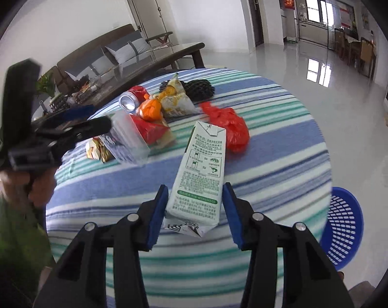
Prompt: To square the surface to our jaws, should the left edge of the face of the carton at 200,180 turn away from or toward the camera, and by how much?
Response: Turn it 11° away from the camera

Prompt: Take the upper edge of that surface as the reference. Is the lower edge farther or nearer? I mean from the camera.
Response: Nearer

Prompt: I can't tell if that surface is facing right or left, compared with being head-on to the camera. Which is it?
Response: Right

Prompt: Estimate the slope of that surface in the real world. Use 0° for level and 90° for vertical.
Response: 24°

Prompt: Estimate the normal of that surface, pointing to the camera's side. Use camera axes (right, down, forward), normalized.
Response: (0.20, -0.64, -0.74)

